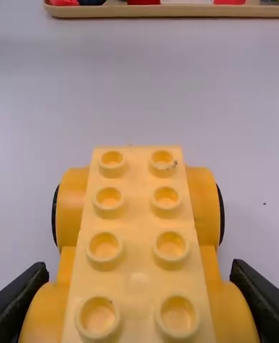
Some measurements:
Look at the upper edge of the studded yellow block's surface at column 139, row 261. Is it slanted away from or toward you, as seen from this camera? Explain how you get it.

Normal (right, down, forward): [0.01, -0.69, -0.72]
Result: Away

